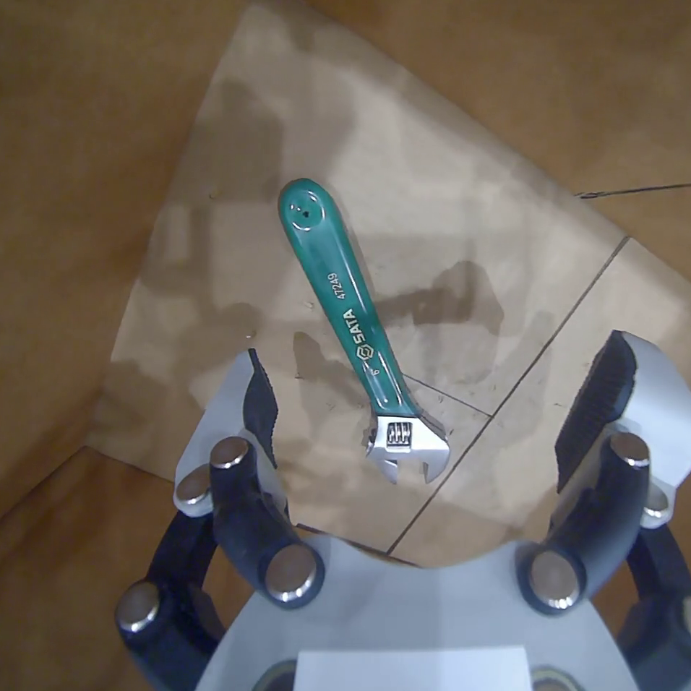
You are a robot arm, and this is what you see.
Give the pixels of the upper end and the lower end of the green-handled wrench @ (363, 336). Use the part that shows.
(297, 179) and (425, 484)

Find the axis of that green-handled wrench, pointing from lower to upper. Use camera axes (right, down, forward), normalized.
(-0.38, -0.87, -0.33)

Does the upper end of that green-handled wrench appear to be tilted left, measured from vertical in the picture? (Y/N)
Y

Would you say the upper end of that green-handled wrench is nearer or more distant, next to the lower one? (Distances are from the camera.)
nearer

